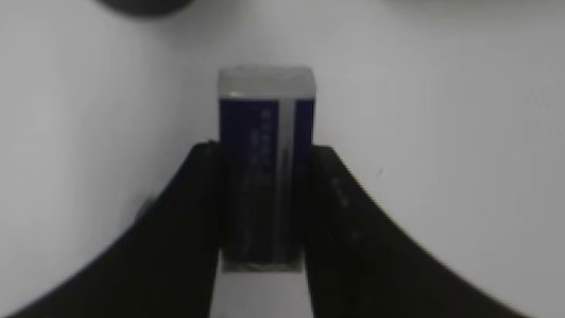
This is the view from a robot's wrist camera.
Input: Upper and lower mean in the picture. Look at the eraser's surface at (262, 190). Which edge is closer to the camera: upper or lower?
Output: the upper edge
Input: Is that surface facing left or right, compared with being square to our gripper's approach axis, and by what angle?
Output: right by 1 deg
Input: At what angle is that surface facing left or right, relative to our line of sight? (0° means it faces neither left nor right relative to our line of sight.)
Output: right by 2 deg
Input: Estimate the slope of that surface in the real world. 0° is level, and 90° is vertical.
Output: 27 deg
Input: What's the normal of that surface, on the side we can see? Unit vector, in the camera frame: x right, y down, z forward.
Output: x=0.06, y=0.49, z=-0.87
